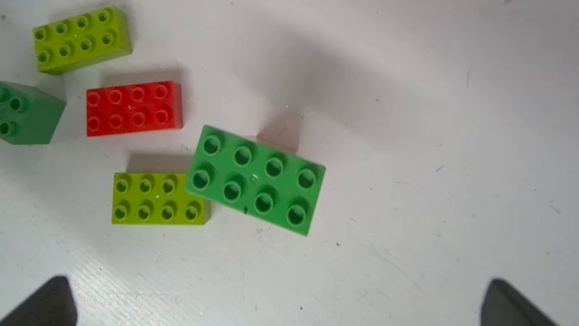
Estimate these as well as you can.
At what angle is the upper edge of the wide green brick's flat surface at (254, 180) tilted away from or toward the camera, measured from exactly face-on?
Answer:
6 deg toward
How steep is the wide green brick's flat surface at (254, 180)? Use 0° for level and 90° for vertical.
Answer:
2 deg
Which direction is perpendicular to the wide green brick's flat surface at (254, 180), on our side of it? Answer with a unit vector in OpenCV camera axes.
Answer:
(-0.05, 0.07, -1.00)
